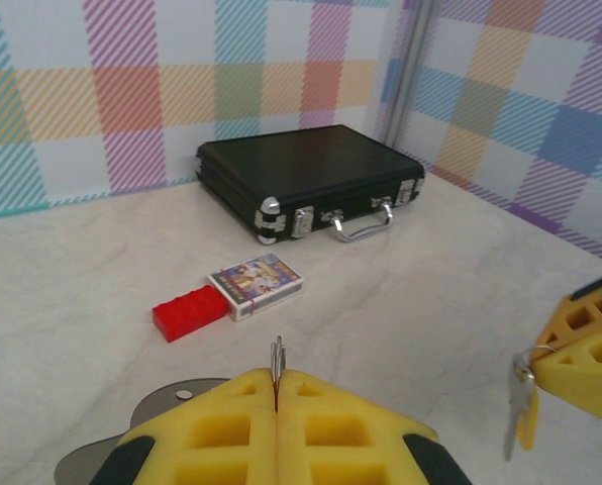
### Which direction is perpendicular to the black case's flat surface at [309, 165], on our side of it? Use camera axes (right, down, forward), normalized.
[0.15, -0.81, -0.56]

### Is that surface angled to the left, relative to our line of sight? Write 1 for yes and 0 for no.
0

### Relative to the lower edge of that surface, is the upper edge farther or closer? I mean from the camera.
Farther

